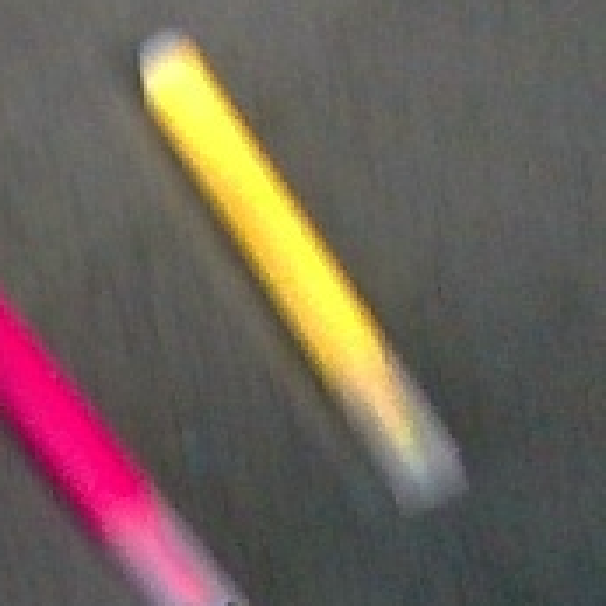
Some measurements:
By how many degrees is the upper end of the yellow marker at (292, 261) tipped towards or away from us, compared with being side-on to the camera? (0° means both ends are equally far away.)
Away by 11 degrees.
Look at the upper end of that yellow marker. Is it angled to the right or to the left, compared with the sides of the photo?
Left.
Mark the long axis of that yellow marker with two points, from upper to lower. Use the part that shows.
(150, 39) and (444, 499)
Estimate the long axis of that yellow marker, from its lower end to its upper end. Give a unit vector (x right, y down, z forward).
(-0.48, -0.86, 0.16)
